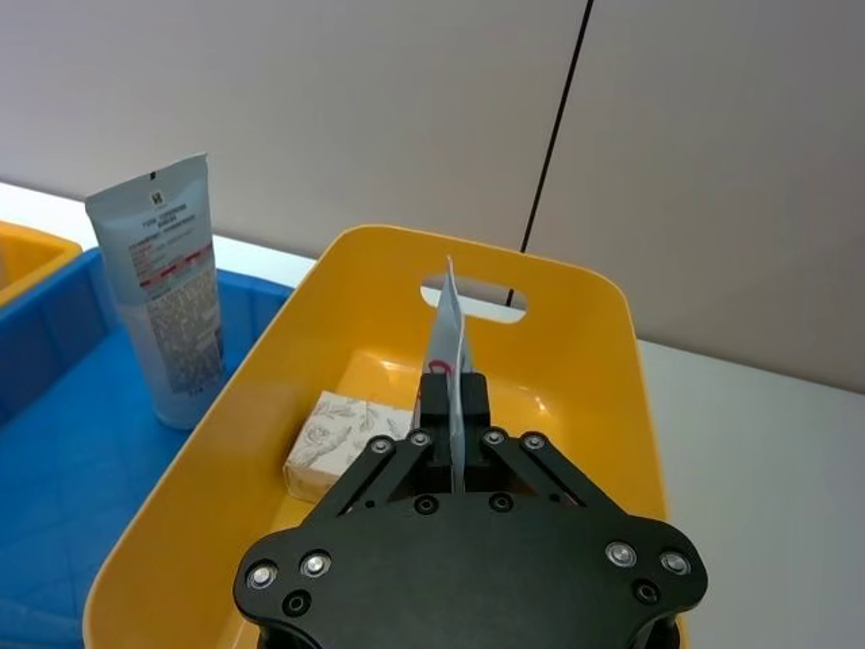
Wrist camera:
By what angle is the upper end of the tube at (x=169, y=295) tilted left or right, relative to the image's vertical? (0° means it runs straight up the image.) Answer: 12 deg left.
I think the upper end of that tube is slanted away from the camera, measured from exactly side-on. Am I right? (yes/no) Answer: No.
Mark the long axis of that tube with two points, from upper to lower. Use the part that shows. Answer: (x=139, y=155) and (x=198, y=427)
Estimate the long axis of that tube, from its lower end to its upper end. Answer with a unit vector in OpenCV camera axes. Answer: [0.14, -0.77, -0.63]
